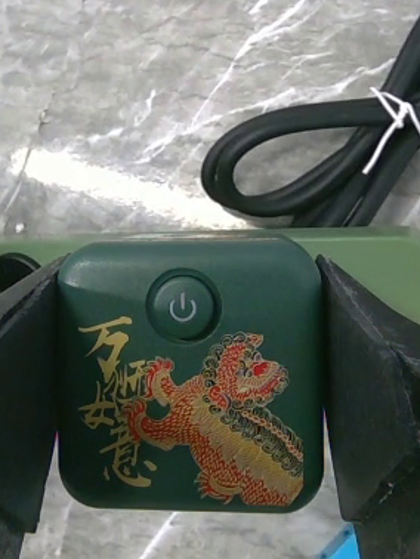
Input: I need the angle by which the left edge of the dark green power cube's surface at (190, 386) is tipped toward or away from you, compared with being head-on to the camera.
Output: Away from me by 6 deg.
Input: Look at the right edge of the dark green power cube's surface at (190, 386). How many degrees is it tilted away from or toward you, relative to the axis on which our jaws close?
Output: Toward me by 2 deg.
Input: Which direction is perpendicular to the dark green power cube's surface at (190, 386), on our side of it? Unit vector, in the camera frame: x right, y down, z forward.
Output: x=-0.06, y=0.03, z=-1.00
